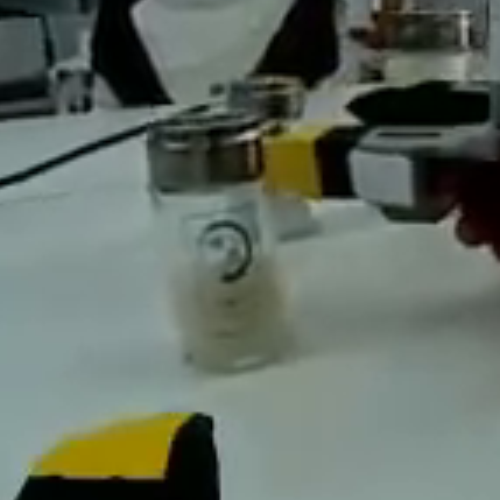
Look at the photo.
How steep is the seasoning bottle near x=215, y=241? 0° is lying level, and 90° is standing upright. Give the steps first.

Ends: upper x=199, y=111; lower x=240, y=370
Axis, lower to upper (right, down, forward): x=-0.14, y=-0.96, z=-0.24
Up: x=-0.13, y=-0.95, z=-0.29
Result: 87°.

